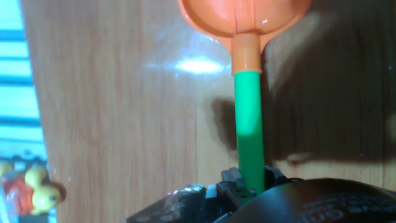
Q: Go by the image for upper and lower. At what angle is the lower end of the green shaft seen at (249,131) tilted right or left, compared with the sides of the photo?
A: right by 3°
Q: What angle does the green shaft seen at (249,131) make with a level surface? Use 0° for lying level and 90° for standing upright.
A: 24°
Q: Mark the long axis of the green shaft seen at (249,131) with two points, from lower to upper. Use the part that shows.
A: (252,193) and (246,71)
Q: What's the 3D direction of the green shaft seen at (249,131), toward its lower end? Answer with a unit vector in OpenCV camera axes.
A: [0.02, 0.99, -0.15]
